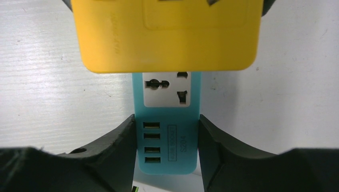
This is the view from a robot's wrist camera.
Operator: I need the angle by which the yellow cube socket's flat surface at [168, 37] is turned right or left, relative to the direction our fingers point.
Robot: 1° left
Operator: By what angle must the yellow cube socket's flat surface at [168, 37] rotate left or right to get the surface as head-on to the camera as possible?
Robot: turn it 1° right
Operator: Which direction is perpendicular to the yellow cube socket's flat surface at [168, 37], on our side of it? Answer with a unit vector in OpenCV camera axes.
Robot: x=-0.02, y=0.27, z=-0.96
